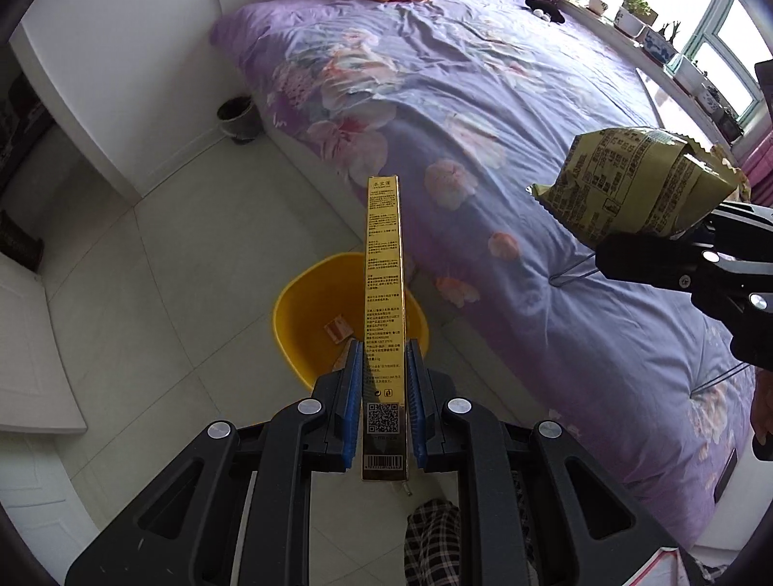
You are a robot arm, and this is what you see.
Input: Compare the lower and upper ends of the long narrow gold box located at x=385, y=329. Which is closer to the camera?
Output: lower
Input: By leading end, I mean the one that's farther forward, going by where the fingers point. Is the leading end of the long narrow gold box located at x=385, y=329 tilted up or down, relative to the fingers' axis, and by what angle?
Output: 44 deg up
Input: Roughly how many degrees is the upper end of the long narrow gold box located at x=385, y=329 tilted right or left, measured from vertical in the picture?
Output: 1 deg left
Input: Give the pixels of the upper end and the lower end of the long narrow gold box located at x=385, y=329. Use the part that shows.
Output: x=382, y=175 and x=388, y=481
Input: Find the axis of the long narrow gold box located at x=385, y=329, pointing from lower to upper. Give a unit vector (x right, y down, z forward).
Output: [-0.02, -0.88, 0.47]
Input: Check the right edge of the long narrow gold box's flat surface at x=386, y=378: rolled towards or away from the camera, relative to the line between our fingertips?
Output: towards
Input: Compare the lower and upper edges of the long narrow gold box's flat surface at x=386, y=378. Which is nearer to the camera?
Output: lower
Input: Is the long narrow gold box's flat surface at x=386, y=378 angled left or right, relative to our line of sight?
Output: left
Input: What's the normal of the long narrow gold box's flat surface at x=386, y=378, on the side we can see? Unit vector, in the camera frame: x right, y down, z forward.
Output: [-0.16, -0.47, -0.87]
